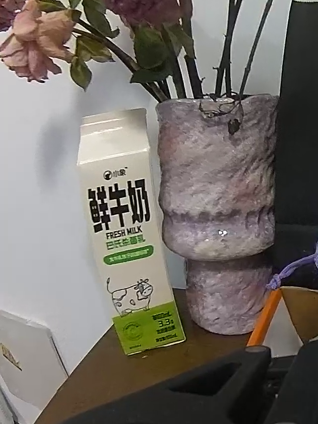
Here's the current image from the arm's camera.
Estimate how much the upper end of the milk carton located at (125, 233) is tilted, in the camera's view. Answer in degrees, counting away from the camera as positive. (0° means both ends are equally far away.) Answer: -17
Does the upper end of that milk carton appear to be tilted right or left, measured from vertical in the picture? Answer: left
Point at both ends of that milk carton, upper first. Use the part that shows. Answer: (111, 112) and (157, 350)
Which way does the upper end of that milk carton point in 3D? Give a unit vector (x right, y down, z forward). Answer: x=-0.16, y=-0.96, z=-0.23
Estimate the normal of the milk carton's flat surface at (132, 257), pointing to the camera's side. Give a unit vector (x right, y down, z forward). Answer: x=0.07, y=0.24, z=-0.97
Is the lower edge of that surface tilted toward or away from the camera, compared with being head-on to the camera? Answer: away from the camera
